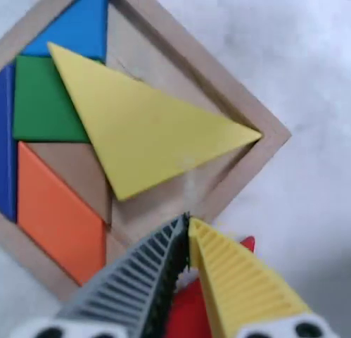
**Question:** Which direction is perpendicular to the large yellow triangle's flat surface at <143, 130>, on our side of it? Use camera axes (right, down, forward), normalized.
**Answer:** x=0.01, y=-0.06, z=-1.00

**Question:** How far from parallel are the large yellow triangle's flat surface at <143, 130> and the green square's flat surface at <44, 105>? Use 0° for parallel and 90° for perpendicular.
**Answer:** 0 degrees

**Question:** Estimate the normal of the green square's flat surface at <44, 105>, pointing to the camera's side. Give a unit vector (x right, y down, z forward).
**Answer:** x=0.00, y=-0.05, z=-1.00

